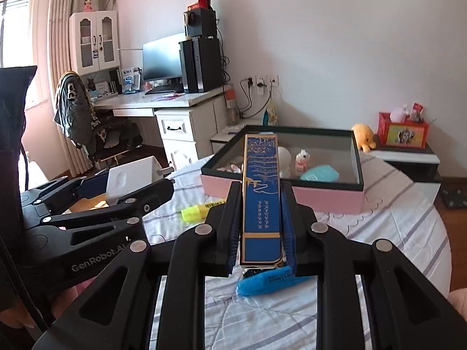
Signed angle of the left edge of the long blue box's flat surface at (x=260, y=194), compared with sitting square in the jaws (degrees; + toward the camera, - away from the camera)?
-2
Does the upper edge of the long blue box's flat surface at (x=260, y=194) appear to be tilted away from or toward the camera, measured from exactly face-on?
Away.
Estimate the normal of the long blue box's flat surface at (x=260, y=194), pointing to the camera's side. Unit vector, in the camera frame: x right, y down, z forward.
x=-0.11, y=-0.60, z=-0.79
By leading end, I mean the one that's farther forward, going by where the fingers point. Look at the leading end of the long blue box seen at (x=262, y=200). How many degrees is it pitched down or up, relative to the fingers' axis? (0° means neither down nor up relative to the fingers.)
28° up.
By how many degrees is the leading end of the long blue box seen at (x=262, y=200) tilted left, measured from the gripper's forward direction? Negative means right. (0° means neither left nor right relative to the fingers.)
0
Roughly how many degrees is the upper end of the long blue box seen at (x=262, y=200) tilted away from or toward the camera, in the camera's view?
33° away.
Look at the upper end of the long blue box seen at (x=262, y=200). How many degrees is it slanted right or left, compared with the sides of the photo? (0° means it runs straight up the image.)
0°.
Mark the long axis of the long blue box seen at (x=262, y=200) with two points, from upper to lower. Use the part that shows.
(x=261, y=133) and (x=262, y=265)
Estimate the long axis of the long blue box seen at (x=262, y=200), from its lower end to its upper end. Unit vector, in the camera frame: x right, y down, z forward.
x=0.08, y=-0.80, z=0.59
